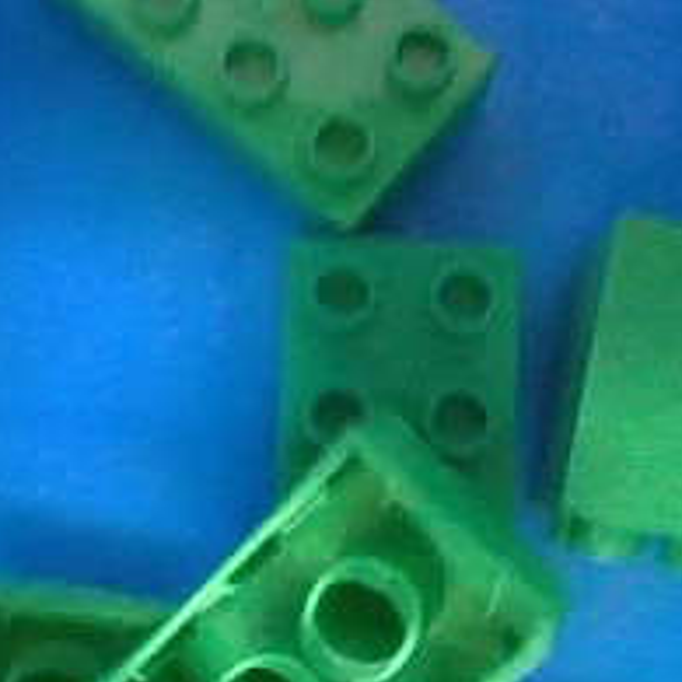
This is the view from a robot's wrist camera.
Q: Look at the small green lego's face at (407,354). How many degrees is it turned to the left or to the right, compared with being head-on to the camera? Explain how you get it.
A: Normal (right, down, forward): x=-0.07, y=-0.14, z=-0.99
Result: left by 1°
